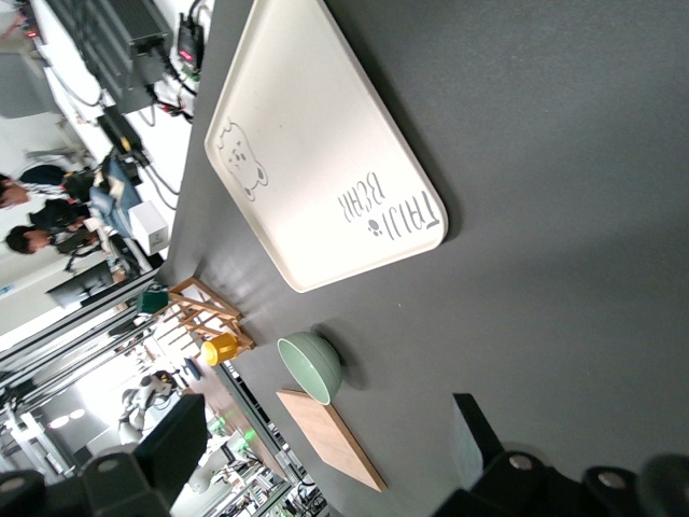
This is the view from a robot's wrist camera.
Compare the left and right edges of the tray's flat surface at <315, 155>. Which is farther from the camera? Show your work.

Normal (right, down, forward): [-0.72, 0.50, -0.48]
Result: the left edge

